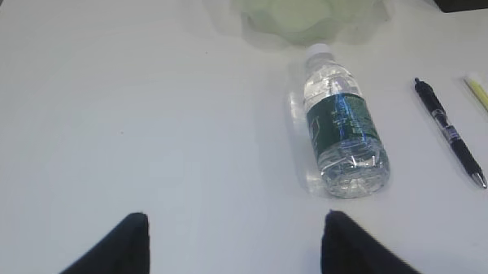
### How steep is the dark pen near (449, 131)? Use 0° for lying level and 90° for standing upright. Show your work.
Ends: lower (484, 188); upper (417, 77)
Axis, upper to lower (right, down, forward): (0.15, 0.78, -0.60)
Up: (0.01, -0.62, -0.78)
Result: 1 degree

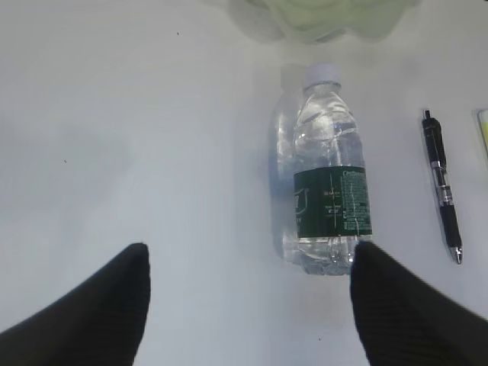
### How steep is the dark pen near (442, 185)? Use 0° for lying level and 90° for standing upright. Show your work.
Ends: upper (428, 110); lower (458, 264)
Axis, lower to upper (right, down, forward): (-0.10, -0.98, 0.14)
Up: (0.12, -0.16, -0.98)
Result: 0 degrees

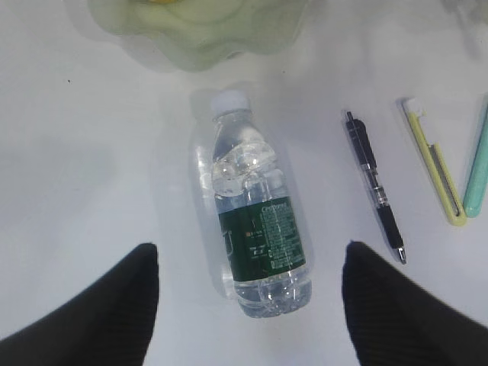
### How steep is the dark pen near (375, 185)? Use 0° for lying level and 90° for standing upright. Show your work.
Ends: upper (350, 110); lower (402, 264)
Axis, lower to upper (right, down, forward): (-0.29, -0.95, 0.07)
Up: (0.13, -0.11, -0.99)
Result: 0 degrees

